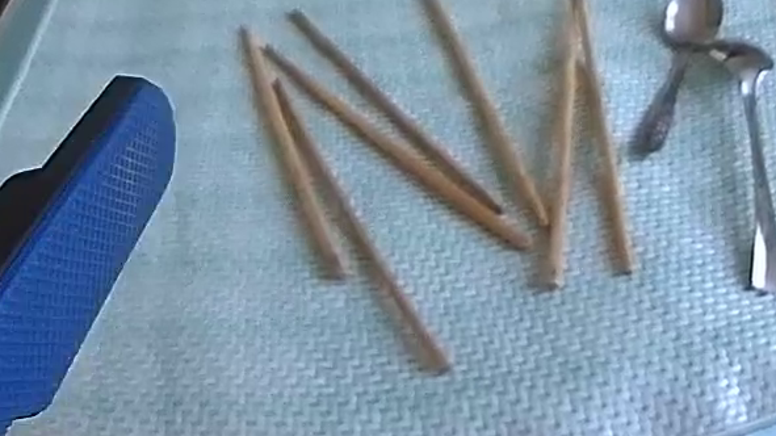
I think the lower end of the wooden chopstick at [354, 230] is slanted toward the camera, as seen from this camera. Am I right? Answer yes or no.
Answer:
Yes.
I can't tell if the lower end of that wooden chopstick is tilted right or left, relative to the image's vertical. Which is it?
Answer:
Right.
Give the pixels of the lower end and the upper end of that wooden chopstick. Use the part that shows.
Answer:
[444, 373] and [271, 81]
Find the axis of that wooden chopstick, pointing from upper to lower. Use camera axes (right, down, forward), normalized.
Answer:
[0.39, 0.63, -0.67]
